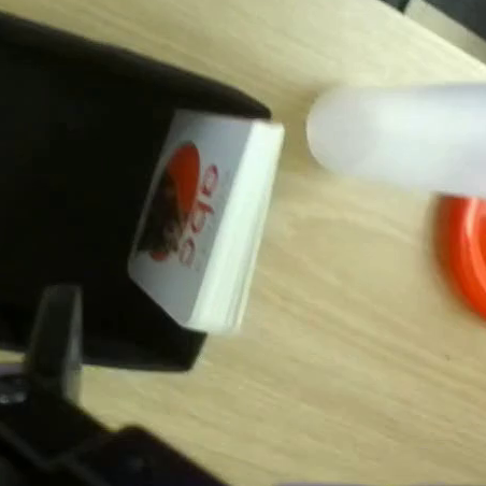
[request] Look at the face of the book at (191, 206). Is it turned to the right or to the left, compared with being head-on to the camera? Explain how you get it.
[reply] Normal (right, down, forward): x=-0.88, y=-0.23, z=-0.42
Result: left
